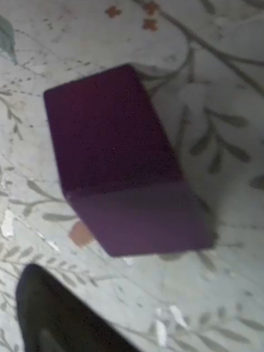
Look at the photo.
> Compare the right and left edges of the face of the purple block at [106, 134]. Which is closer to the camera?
Right.
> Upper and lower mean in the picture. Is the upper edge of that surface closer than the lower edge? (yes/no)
No.
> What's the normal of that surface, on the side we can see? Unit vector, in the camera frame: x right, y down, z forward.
x=-0.21, y=-0.51, z=-0.83
